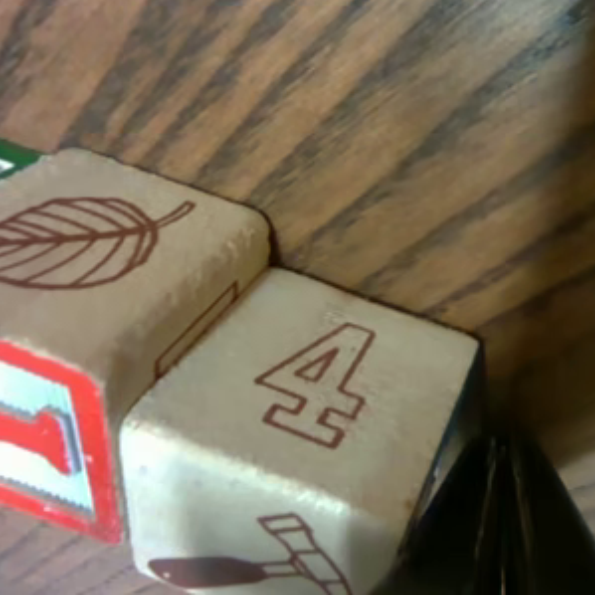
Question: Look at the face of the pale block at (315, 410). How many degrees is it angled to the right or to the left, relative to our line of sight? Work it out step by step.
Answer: Normal (right, down, forward): x=0.07, y=-0.77, z=-0.64
Result: right by 5°

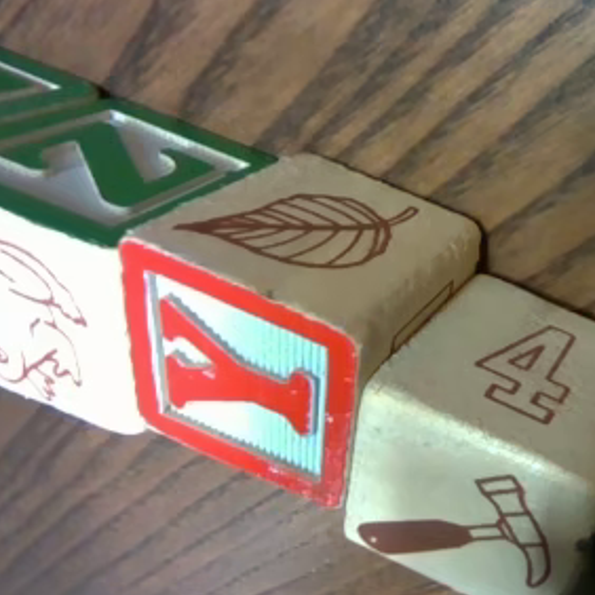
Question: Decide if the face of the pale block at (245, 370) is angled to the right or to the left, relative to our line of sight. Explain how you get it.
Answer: Normal (right, down, forward): x=-0.57, y=0.41, z=-0.71
Result: left

